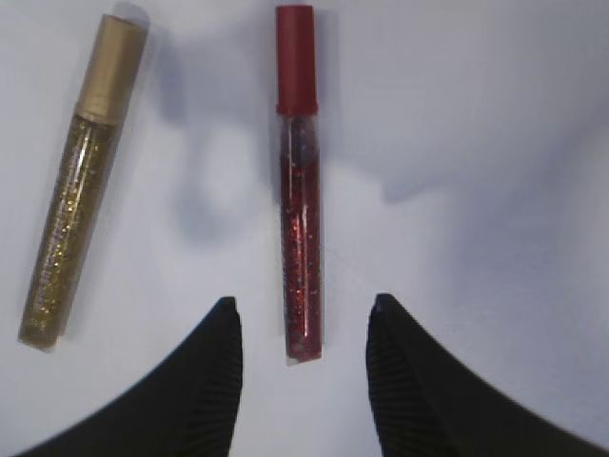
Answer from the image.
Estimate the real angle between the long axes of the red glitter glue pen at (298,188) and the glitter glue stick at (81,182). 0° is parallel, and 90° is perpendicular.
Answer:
23°
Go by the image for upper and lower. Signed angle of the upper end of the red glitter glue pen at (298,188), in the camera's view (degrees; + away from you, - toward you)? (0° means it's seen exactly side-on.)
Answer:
-17
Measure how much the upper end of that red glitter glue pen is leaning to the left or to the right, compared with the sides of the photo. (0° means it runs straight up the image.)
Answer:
1° left
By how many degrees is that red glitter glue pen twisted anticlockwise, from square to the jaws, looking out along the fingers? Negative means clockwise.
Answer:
1
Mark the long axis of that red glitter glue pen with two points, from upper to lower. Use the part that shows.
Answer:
(294,6) and (302,362)
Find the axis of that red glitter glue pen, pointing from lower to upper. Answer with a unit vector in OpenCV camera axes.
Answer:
x=-0.02, y=-0.94, z=-0.34
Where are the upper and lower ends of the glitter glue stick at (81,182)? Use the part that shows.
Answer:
(124,20) and (36,349)
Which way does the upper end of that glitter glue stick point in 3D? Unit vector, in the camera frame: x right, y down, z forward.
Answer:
x=0.38, y=-0.86, z=-0.33
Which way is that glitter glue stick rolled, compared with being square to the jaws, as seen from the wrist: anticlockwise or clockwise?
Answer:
Clockwise
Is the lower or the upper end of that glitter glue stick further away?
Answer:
Lower
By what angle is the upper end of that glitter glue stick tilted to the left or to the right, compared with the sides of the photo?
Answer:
15° right
